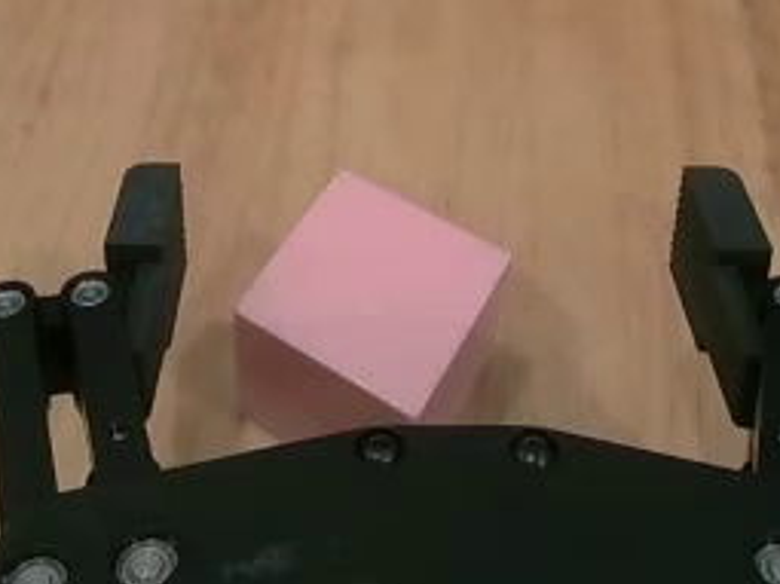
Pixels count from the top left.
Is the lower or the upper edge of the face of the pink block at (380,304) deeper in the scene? upper
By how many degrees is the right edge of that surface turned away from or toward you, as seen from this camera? away by 3°
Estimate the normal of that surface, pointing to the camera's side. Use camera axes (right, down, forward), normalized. (0.05, -0.53, -0.85)
